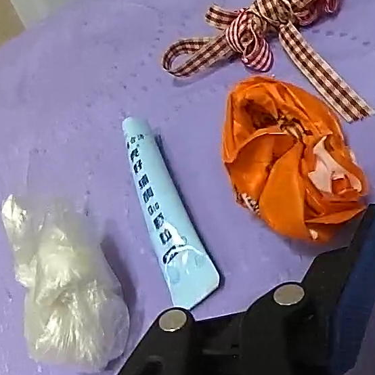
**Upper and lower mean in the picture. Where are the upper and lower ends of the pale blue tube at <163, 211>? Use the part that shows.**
<135, 115> and <203, 303>

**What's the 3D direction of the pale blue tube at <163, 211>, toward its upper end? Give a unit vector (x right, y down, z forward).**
x=-0.31, y=-0.76, z=0.57

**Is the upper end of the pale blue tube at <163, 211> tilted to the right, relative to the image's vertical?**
No.

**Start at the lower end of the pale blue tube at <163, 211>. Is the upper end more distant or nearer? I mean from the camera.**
More distant.

